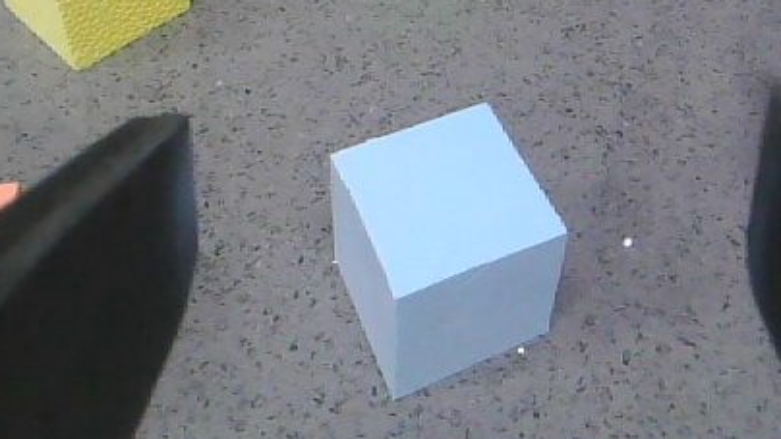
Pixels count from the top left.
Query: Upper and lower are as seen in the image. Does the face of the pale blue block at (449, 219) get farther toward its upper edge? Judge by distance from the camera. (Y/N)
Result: Y
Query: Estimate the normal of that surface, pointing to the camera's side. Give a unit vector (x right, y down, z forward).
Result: (0.00, -0.58, -0.81)
